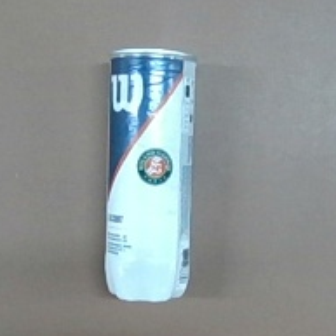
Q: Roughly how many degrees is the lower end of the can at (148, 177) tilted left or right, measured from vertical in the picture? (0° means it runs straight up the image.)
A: 1° left.
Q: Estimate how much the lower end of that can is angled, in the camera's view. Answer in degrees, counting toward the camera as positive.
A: -5
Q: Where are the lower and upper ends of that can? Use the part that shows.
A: (147, 300) and (150, 49)
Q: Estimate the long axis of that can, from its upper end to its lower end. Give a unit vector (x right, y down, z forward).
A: [-0.02, 1.00, 0.07]
